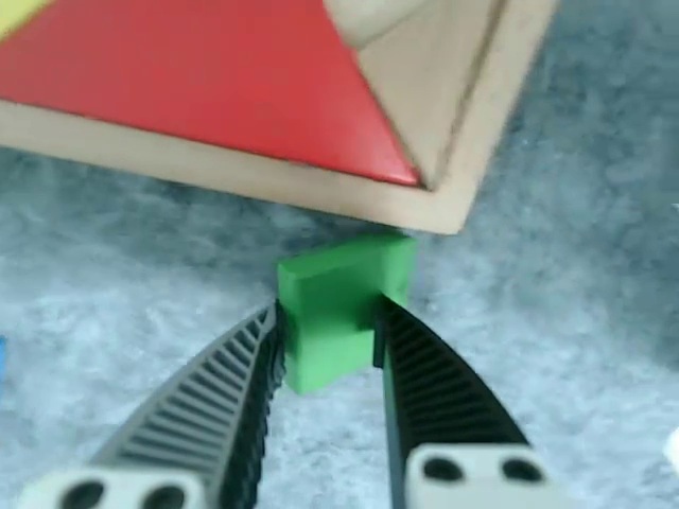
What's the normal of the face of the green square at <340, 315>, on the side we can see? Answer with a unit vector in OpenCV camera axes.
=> [0.55, 0.42, -0.72]
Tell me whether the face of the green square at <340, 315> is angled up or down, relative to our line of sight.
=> Down
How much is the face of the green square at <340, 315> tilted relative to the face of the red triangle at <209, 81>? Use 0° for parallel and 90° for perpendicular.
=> 25°
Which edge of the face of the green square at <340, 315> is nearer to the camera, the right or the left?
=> The left edge
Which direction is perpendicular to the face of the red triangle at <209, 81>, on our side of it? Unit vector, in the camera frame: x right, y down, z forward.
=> [0.15, 0.42, -0.90]
